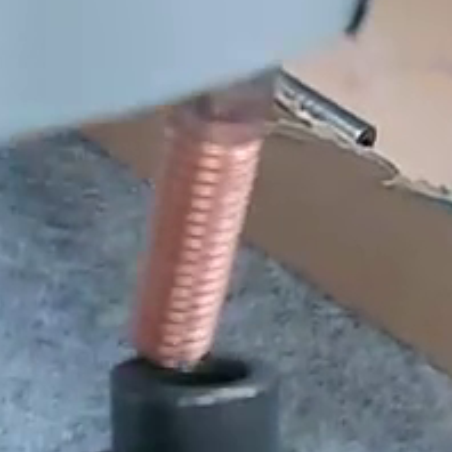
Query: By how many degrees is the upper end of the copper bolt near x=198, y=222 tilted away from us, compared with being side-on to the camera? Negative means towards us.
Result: -24
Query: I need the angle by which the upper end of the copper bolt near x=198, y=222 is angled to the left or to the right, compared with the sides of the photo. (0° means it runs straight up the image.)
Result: 12 degrees to the right
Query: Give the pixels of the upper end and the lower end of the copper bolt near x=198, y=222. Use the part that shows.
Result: x=228, y=73 and x=168, y=367
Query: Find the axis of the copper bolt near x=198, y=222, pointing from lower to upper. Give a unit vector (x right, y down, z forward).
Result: [0.20, -0.90, -0.40]
